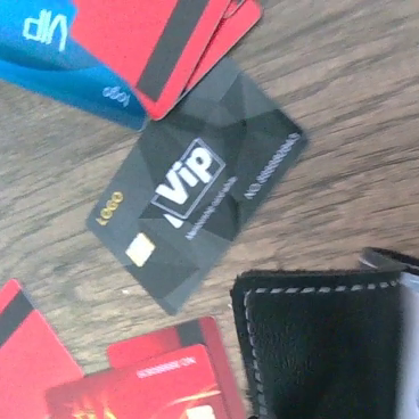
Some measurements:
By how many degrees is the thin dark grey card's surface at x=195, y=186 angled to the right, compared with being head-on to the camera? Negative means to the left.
-37

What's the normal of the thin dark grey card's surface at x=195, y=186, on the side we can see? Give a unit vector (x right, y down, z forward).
(-0.58, -0.04, -0.82)

